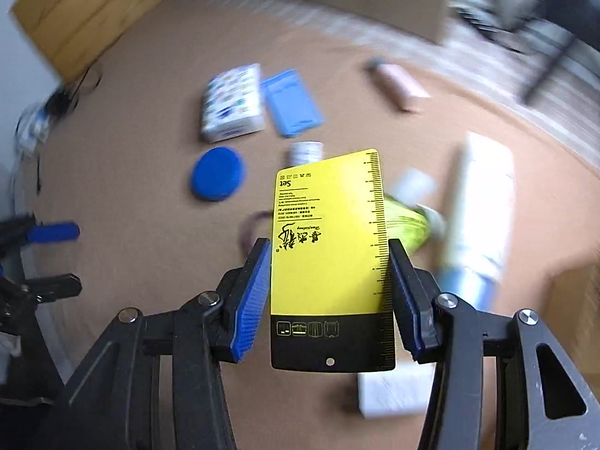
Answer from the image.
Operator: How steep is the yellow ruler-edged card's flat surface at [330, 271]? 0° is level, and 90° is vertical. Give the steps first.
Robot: Normal (right, down, forward): [-0.27, -0.32, -0.91]
Up: [-0.23, -0.27, -0.94]
Result: 4 deg.
